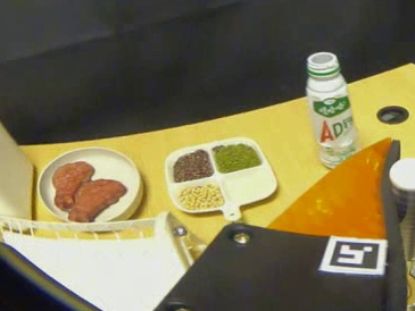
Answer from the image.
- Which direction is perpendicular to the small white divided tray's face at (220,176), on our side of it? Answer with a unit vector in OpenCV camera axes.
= x=-0.30, y=-0.70, z=-0.64
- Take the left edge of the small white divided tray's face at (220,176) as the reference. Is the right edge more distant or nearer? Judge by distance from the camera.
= nearer
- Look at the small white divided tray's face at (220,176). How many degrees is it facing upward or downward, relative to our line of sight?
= up by 43°
